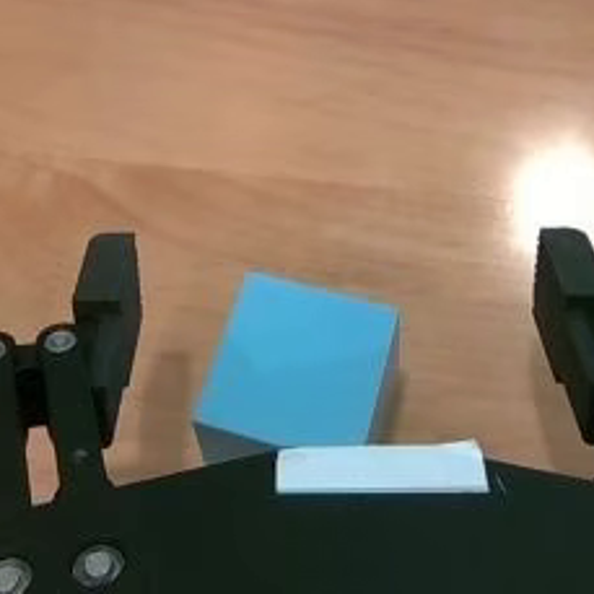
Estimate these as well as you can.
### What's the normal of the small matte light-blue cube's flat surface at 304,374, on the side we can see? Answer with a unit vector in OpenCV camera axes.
x=-0.07, y=-0.53, z=-0.85

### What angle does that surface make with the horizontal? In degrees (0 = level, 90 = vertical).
3°.

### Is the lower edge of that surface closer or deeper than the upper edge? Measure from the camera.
Closer.

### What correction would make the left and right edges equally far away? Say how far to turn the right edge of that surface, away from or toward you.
Turn it 4° away from me.

